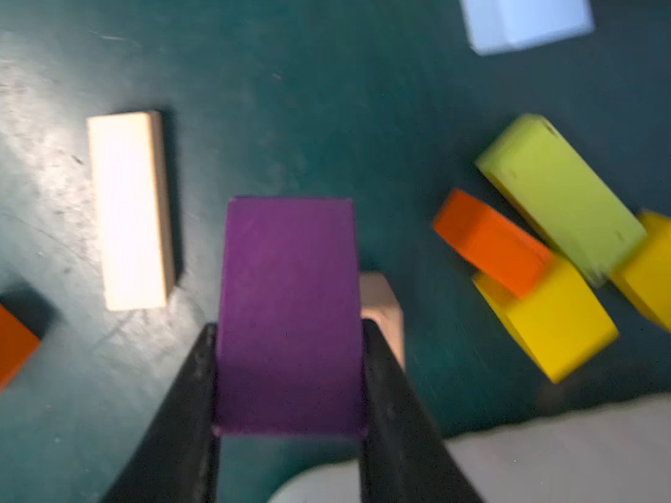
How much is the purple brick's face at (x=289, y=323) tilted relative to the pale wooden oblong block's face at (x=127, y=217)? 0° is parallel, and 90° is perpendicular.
28°
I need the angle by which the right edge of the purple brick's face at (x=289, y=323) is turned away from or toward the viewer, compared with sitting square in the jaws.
0°
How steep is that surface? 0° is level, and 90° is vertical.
27°
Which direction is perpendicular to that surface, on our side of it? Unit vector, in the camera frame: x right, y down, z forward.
x=0.12, y=-0.15, z=-0.98
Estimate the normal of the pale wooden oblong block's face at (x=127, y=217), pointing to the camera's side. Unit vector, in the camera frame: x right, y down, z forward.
x=0.12, y=0.32, z=-0.94
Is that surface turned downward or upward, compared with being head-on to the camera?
downward
